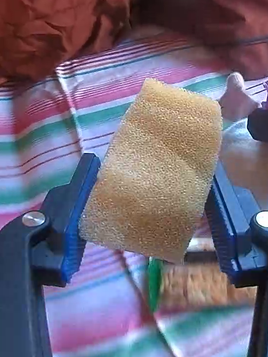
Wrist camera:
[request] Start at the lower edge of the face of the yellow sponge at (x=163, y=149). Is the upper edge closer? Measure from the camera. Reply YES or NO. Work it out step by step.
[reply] Normal (right, down, forward): x=0.08, y=-0.31, z=-0.95
Result: NO
